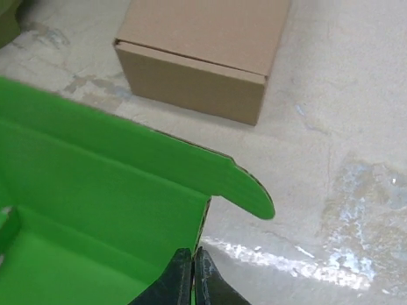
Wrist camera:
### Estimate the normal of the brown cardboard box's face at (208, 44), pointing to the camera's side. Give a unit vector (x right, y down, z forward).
x=-0.02, y=-0.38, z=-0.93

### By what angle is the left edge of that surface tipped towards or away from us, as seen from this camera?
1 deg away

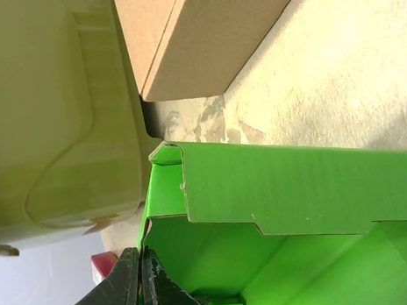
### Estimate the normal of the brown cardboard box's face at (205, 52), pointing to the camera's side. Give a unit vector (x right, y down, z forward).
x=0.32, y=0.89, z=-0.34

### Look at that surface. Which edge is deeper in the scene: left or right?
Right

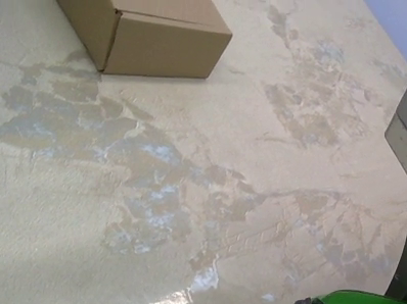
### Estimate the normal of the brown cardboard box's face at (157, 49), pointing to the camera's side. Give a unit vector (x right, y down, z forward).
x=0.41, y=0.80, z=-0.43

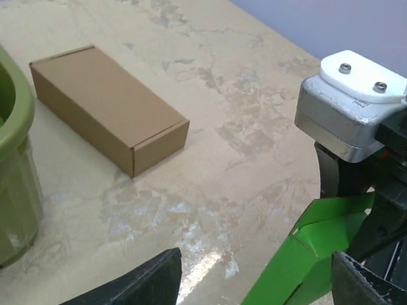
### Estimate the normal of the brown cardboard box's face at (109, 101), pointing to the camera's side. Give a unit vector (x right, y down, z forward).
x=0.17, y=-0.67, z=-0.72

